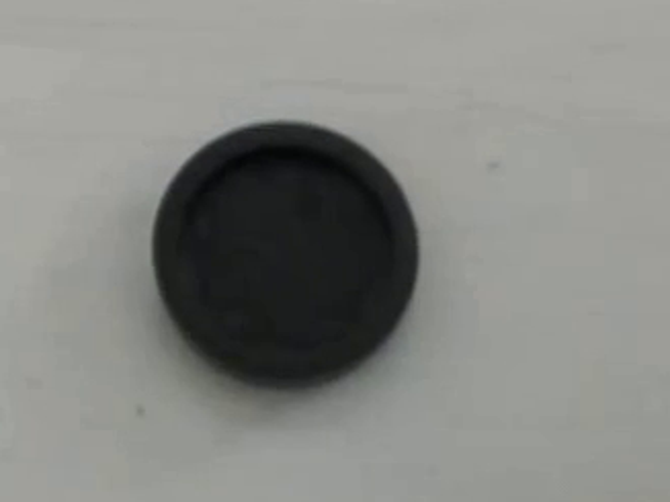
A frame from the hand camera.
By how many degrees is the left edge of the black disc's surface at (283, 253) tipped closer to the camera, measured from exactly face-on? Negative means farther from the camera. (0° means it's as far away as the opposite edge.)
2
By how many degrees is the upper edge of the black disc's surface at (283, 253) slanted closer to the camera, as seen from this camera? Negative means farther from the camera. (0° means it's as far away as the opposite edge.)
-16
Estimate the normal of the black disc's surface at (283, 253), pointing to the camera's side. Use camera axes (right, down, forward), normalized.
(0.06, -0.28, -0.96)
